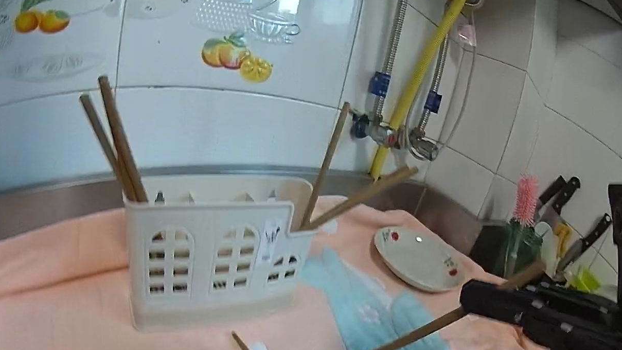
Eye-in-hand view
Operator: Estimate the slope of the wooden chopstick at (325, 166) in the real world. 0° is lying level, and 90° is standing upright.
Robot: 75 degrees
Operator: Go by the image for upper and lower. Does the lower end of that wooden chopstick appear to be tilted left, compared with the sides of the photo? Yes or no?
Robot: Yes
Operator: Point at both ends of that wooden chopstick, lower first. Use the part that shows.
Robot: (301, 230) and (347, 102)
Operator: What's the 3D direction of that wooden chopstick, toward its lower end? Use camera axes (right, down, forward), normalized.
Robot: (-0.34, 0.94, 0.02)
